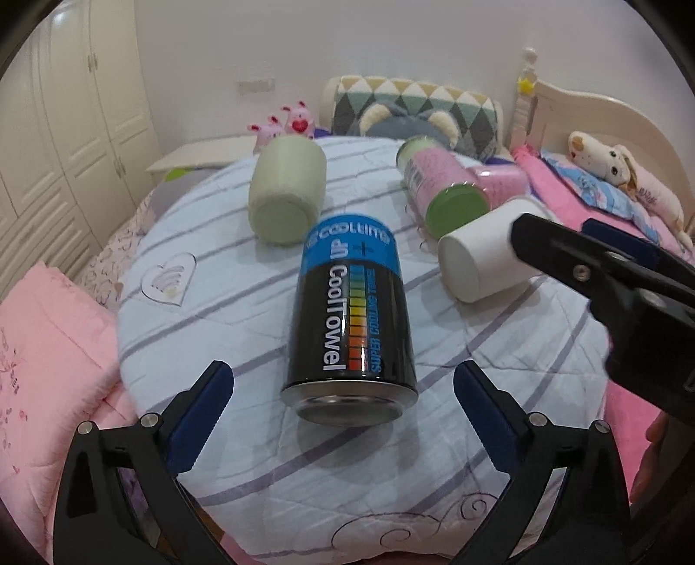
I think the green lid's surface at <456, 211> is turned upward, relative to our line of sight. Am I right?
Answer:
no
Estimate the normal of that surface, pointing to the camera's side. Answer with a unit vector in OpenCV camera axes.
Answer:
(-0.01, 0.69, -0.72)
